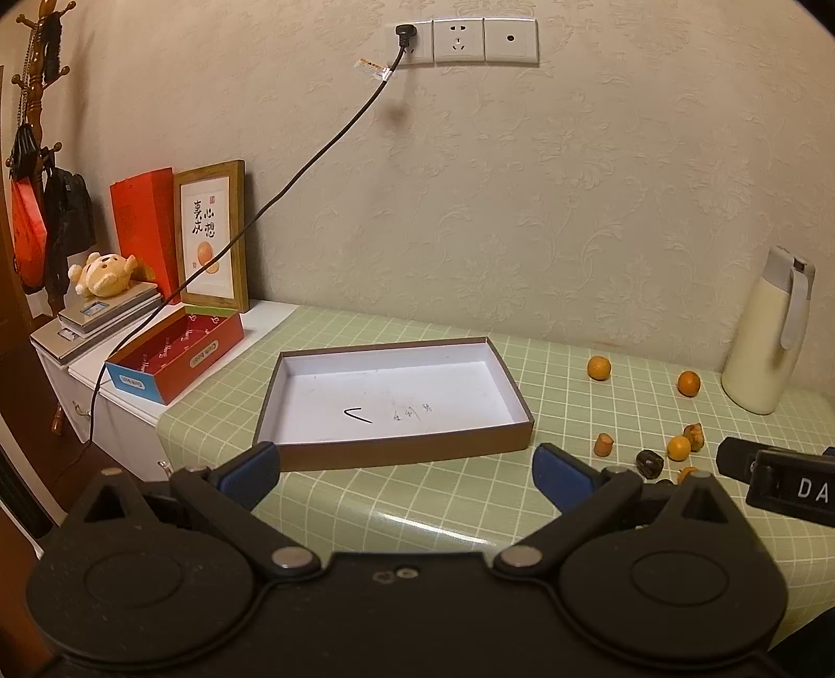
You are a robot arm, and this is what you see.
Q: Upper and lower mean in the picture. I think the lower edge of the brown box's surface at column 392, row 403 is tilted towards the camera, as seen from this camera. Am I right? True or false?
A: True
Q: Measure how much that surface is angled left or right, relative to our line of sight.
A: 5 degrees left
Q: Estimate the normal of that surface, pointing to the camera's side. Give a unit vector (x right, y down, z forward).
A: [-0.02, -0.88, -0.48]
